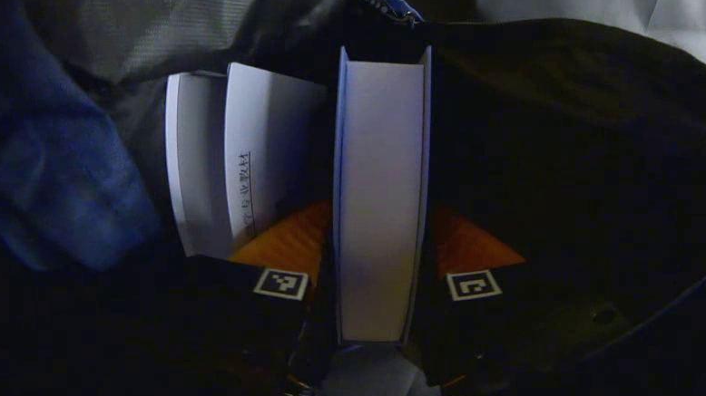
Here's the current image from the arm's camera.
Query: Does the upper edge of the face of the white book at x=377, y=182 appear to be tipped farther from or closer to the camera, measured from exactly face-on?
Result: closer
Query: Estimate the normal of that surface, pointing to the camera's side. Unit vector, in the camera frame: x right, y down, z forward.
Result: (-0.16, 0.27, -0.95)
